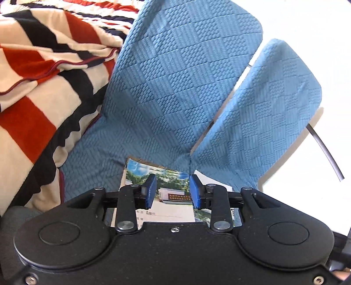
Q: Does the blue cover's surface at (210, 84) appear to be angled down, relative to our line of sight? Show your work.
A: Normal (right, down, forward): (-0.06, 0.54, -0.84)
Result: Yes
